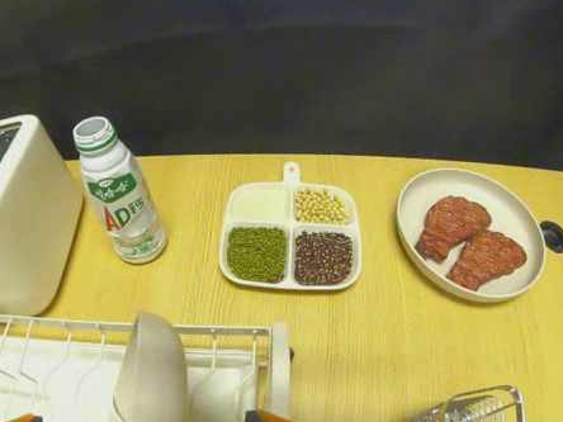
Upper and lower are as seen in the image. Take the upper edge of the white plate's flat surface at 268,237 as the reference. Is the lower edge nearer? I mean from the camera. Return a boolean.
true
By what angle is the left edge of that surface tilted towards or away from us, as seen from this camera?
0 degrees
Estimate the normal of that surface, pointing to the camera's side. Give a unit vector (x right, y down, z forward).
x=0.02, y=-0.65, z=-0.76
